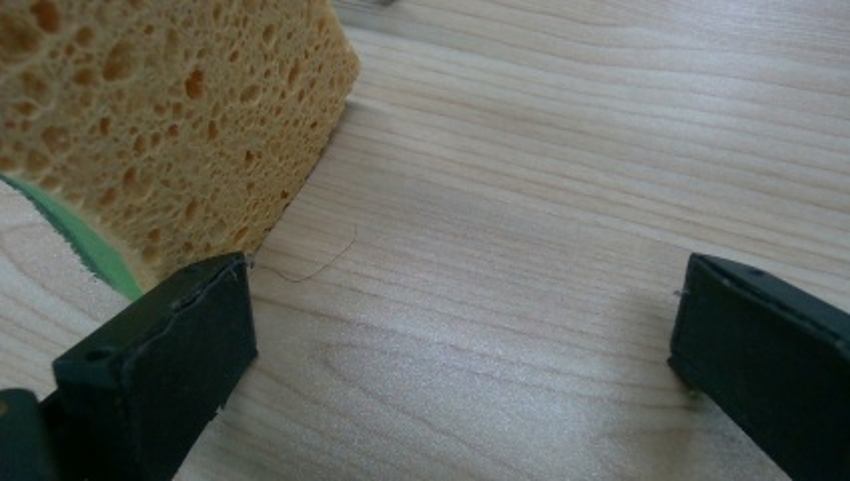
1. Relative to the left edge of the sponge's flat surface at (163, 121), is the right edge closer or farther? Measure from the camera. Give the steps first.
Normal (right, down, forward): (0.90, 0.36, -0.25)
Result: Farther
